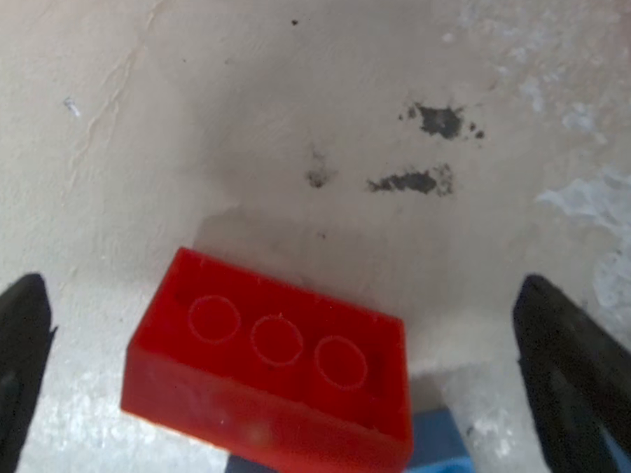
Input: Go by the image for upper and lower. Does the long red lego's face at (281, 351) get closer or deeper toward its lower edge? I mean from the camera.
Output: closer
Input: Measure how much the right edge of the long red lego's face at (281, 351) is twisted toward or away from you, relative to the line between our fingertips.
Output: 11° away
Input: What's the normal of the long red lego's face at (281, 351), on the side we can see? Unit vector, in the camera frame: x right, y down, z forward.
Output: [0.24, -0.65, -0.72]
